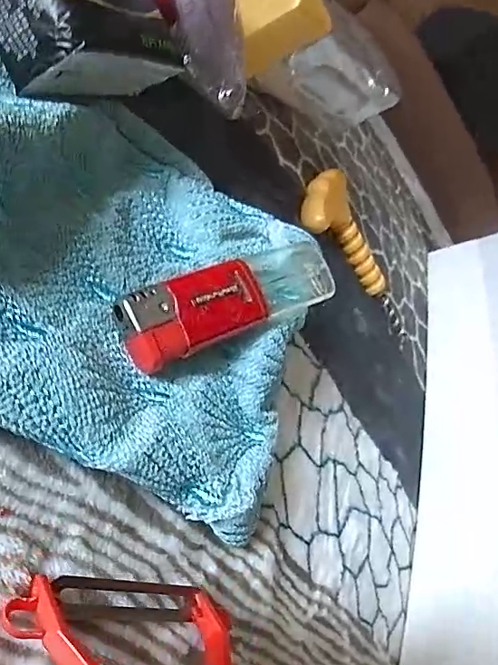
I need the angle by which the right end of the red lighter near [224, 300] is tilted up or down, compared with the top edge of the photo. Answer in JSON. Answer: {"direction": "up", "degrees": 20}
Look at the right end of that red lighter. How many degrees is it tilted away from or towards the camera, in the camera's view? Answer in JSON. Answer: {"direction": "away", "degrees": 47}
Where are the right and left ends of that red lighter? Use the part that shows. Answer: [327, 266] and [123, 341]
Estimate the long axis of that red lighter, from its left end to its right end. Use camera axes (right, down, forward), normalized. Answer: x=0.63, y=-0.29, z=0.72
